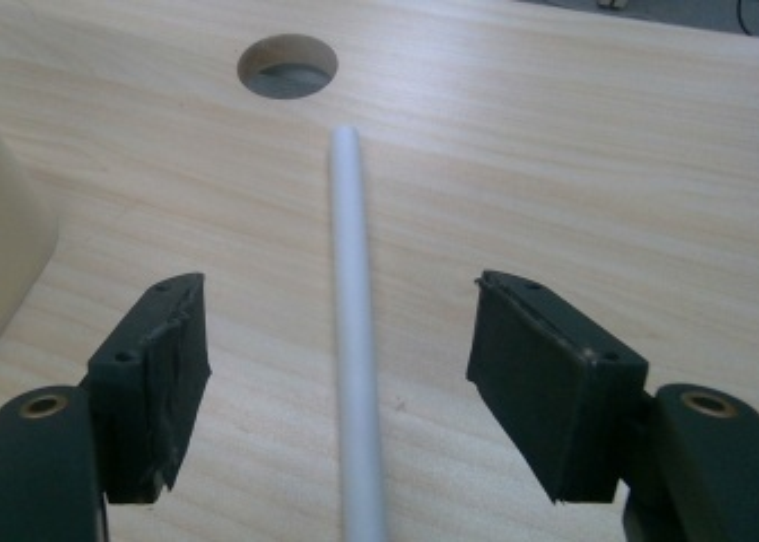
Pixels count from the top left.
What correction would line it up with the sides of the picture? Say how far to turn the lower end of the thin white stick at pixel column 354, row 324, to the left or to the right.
Turn it left by 3°.
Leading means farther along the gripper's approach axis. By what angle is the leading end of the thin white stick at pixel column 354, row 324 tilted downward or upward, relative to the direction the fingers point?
Up by 44°.
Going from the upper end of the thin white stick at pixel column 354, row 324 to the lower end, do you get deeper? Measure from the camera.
No.
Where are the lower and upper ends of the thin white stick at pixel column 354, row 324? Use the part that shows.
column 364, row 541 and column 344, row 127
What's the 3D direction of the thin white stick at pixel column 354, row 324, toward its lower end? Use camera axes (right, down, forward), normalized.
(0.07, 0.88, -0.47)
